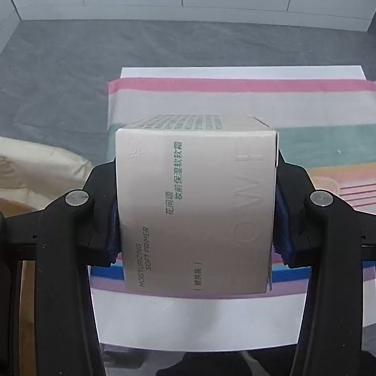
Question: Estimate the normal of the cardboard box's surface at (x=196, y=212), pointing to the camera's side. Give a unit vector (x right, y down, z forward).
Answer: [-0.11, 0.30, -0.95]

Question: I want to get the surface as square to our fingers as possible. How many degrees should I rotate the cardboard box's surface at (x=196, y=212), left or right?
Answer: Turn it 6° right

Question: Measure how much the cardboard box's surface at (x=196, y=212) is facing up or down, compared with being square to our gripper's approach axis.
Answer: 21° up

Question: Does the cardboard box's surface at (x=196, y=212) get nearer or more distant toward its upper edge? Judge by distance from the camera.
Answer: Nearer

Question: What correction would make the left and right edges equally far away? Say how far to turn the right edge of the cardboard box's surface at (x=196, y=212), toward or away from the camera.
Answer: Turn it 5° away from the camera

